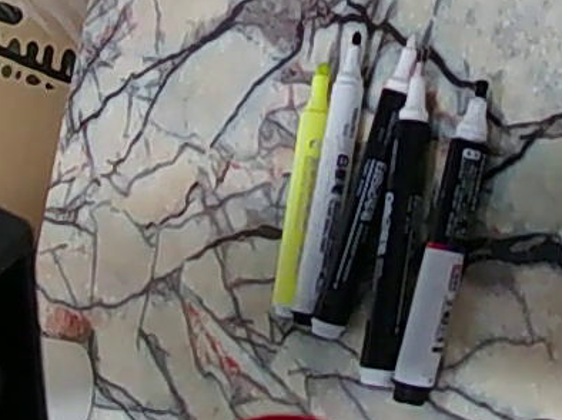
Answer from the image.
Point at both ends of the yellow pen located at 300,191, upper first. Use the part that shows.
322,63 and 278,317
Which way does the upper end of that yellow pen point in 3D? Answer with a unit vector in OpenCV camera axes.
[0.17, -0.98, 0.10]
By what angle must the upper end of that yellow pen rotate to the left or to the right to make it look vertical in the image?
turn it left by 10°
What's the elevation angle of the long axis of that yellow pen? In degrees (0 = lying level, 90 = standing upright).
1°
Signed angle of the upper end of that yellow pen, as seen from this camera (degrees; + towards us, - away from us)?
-7
